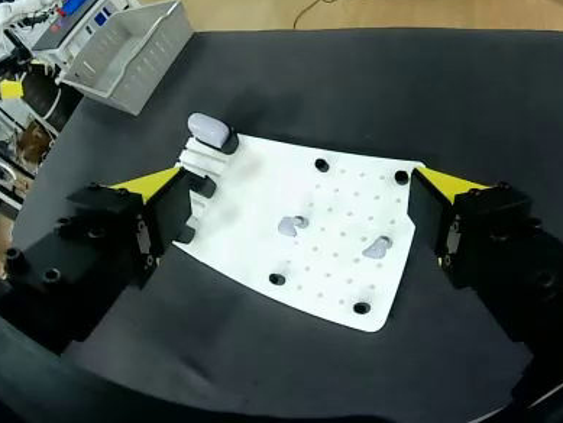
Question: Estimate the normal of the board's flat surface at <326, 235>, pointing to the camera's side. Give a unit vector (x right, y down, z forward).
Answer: x=-0.43, y=-0.27, z=-0.86

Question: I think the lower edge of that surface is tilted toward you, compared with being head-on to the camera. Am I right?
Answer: Yes

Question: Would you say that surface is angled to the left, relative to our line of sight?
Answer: Yes

